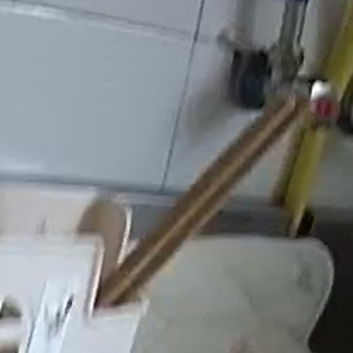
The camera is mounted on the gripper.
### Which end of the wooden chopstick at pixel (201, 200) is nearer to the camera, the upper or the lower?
the upper end

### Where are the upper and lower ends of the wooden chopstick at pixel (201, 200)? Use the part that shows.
(298, 93) and (100, 307)

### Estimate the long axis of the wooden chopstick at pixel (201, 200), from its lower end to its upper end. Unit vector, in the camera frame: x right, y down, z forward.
x=0.60, y=-0.67, z=-0.44

